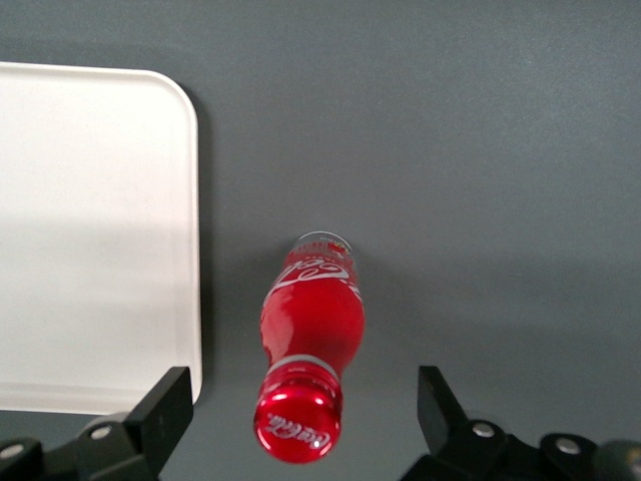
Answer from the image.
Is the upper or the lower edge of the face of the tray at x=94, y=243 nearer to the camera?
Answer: the upper edge
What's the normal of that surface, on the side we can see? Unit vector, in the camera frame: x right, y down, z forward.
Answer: (-0.01, 0.19, -0.98)
